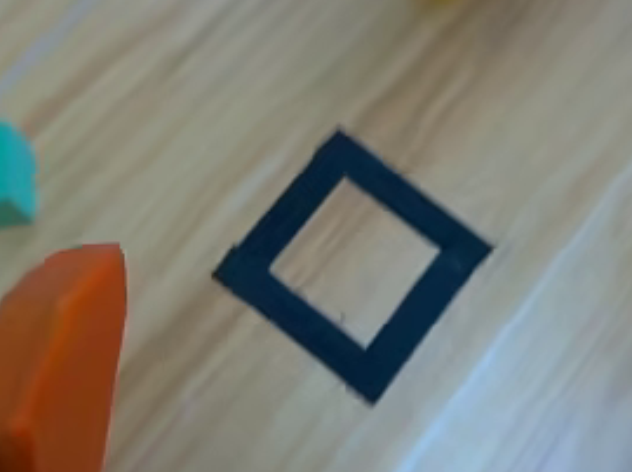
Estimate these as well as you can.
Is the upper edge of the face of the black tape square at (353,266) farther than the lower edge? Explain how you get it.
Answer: Normal (right, down, forward): (-0.01, -0.27, -0.96)
Result: yes
